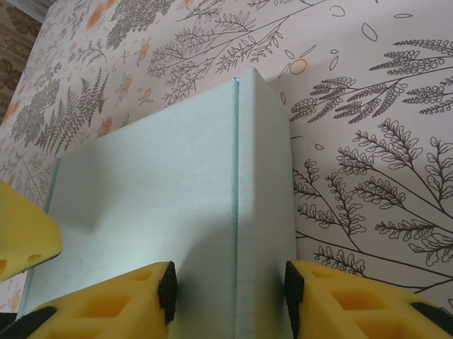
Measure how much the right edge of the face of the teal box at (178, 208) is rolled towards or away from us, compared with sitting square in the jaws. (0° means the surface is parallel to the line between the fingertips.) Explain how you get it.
Normal (right, down, forward): x=-0.56, y=-0.28, z=-0.78
Line between the fingertips: x=1.00, y=-0.02, z=-0.01
Result: 33 degrees towards

